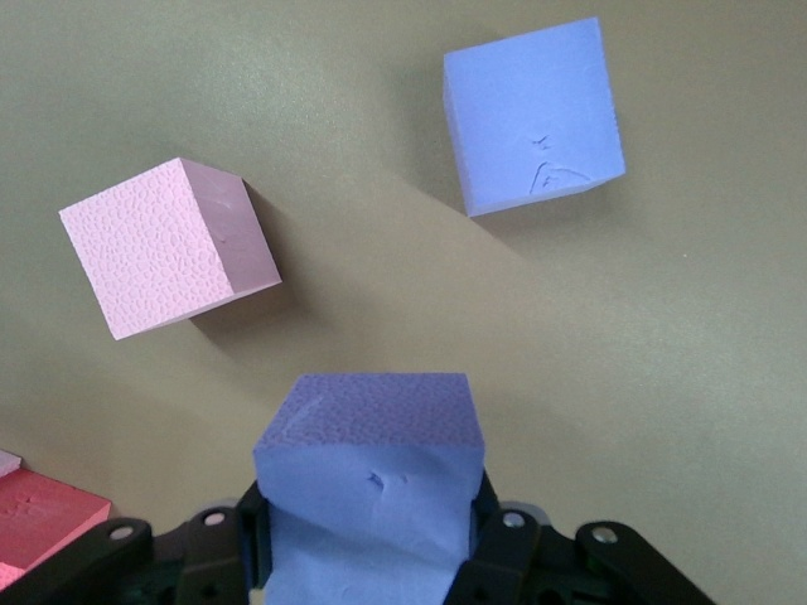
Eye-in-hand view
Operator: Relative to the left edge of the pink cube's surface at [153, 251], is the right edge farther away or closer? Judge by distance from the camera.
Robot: closer
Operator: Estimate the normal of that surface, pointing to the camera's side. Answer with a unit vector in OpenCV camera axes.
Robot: (-0.09, 0.11, -0.99)
